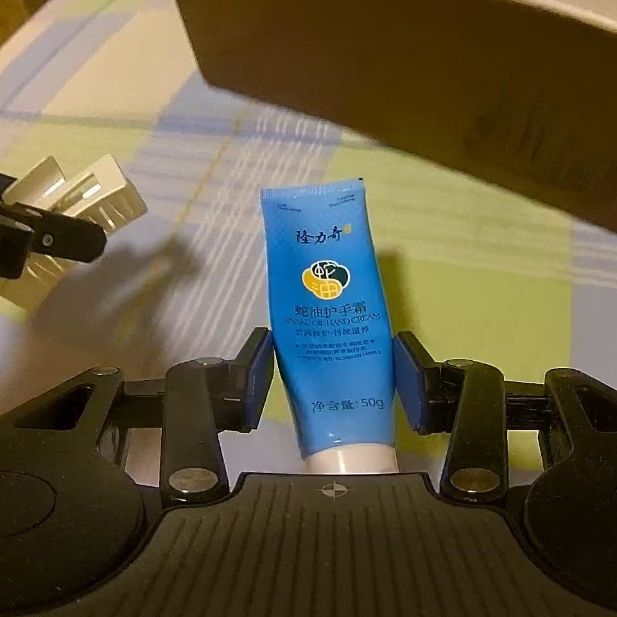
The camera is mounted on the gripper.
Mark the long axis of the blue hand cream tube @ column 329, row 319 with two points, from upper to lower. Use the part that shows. column 308, row 181 and column 352, row 456
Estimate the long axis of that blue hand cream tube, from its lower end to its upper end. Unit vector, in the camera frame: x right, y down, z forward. (-0.11, -0.85, 0.52)
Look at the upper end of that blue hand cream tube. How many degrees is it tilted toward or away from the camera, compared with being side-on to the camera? away from the camera by 33°
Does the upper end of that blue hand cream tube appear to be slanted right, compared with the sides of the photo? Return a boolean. false
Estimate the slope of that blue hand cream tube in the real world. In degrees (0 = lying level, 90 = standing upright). 4°
